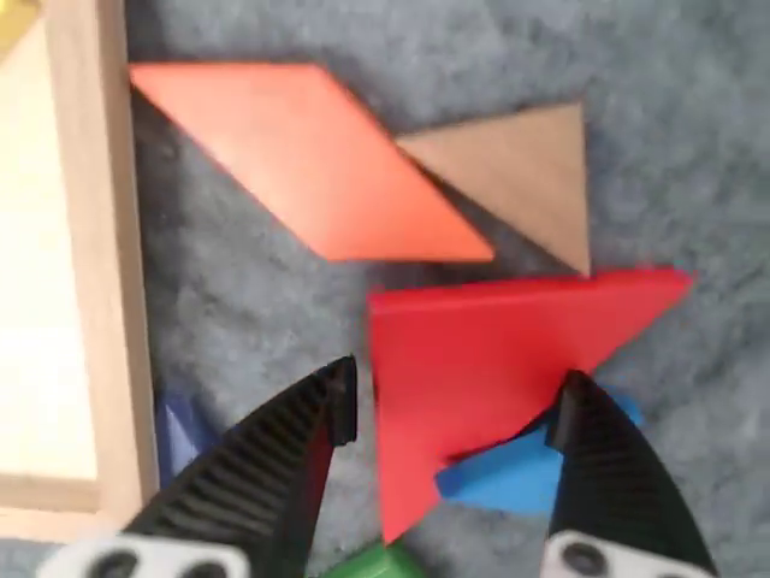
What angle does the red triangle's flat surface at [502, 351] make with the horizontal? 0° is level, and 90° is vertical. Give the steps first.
Normal (right, down, forward): (0.03, 0.59, -0.81)
Up: (-0.03, 0.40, -0.92)
Result: 13°
